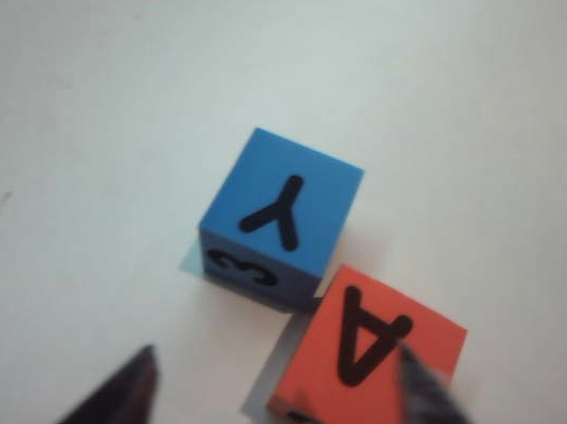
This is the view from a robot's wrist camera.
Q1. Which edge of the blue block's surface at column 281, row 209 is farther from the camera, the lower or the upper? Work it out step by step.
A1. Normal (right, down, forward): x=0.09, y=-0.42, z=-0.90
Result: the upper edge

